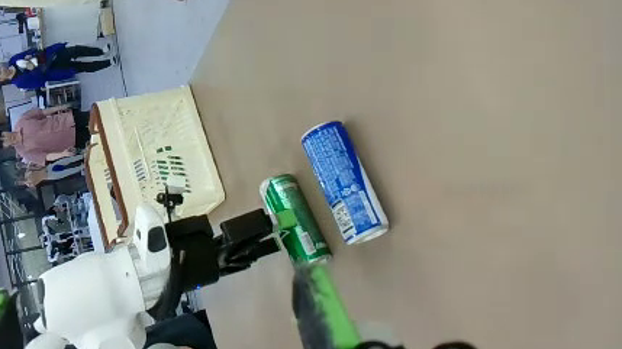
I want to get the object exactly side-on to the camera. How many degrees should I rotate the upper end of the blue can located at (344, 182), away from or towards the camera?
Turn it 13 deg towards the camera
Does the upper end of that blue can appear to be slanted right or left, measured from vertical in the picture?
Left
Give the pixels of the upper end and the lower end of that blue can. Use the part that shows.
(318, 126) and (368, 239)
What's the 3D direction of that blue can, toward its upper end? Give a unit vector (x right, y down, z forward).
x=-0.38, y=-0.88, z=0.27
